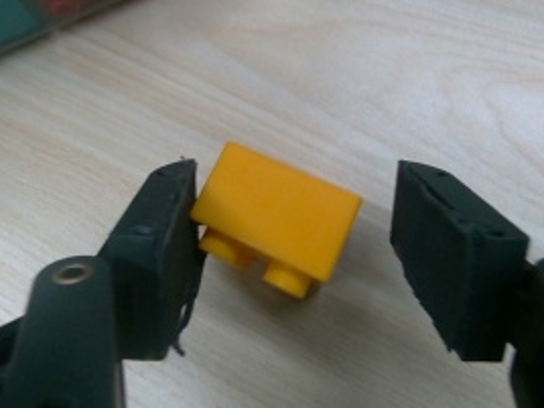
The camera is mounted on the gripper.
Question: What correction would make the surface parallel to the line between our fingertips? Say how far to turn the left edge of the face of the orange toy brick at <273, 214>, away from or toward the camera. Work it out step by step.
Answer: Normal (right, down, forward): (-0.04, -0.25, -0.97)
Line between the fingertips: (1.00, 0.00, 0.04)
Result: turn it toward the camera by 4 deg

